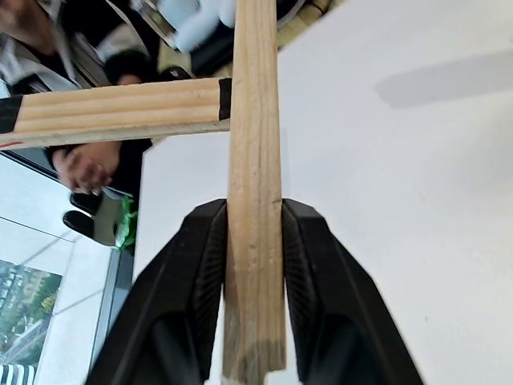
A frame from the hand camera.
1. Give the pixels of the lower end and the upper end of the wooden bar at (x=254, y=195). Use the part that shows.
(x=253, y=384) and (x=254, y=0)
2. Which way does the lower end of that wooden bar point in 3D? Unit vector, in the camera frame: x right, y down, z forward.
x=0.00, y=0.94, z=-0.35
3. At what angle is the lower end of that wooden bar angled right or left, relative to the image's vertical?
0 degrees
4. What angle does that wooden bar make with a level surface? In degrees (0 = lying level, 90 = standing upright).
12 degrees
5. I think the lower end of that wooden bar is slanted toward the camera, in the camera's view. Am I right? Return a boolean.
true
